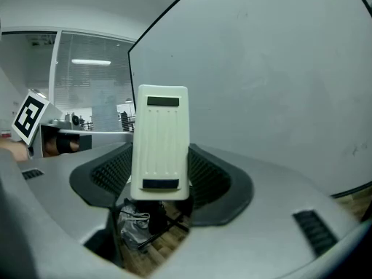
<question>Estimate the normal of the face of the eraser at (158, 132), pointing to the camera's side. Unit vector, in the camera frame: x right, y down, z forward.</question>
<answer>x=0.31, y=0.14, z=-0.94</answer>
